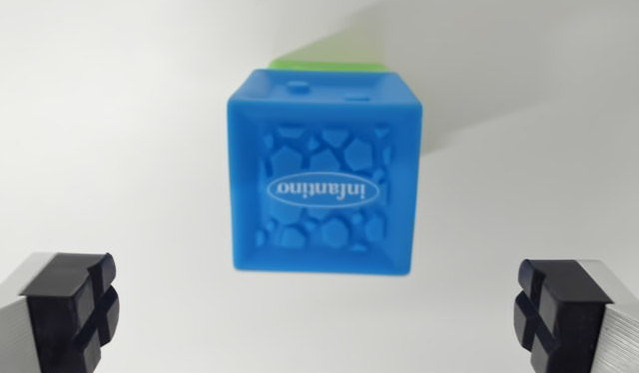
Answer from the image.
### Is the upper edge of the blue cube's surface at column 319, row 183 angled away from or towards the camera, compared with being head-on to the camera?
Towards the camera.

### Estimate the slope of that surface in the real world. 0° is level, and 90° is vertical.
1°.

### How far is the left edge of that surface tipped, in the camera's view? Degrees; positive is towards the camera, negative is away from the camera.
0

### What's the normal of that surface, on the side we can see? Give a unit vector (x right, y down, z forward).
[0.00, 0.37, -0.93]

